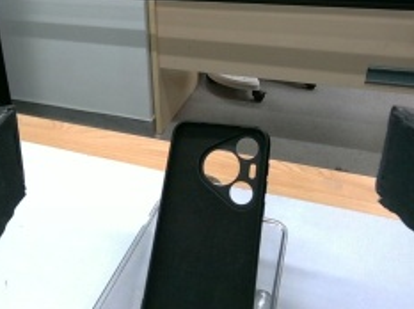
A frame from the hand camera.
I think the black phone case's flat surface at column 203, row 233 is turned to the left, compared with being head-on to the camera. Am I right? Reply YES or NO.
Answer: YES
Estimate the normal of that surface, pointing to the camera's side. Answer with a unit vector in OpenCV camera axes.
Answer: (-0.14, -0.19, -0.97)
